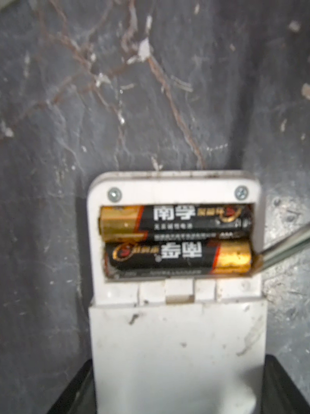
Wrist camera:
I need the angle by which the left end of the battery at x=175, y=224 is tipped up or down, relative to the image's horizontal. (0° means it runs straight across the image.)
1 deg down.
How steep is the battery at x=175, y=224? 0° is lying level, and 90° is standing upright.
2 deg.
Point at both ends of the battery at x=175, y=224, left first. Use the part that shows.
x=98, y=225 and x=252, y=222
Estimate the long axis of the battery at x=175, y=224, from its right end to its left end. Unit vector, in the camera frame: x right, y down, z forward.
x=-1.00, y=0.01, z=-0.01
